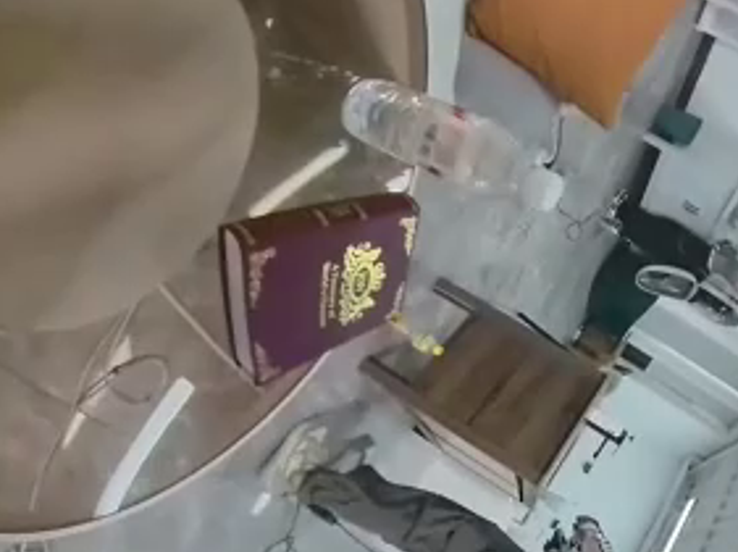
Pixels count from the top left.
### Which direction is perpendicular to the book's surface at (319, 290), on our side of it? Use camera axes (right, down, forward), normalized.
(0.67, 0.39, -0.63)

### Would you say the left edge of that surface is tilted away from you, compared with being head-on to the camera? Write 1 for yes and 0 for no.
0

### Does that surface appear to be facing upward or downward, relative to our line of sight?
Down.

